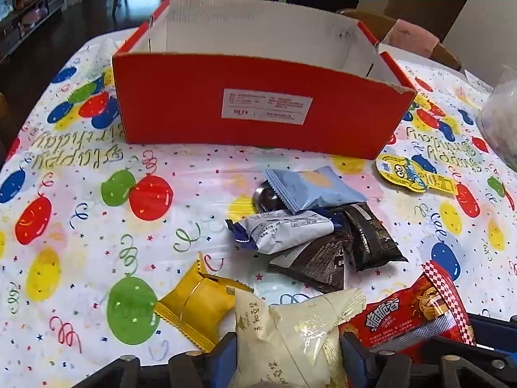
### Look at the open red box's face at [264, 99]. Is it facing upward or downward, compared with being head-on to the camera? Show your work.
Normal (right, down, forward): (0.03, 0.81, -0.58)
Result: down

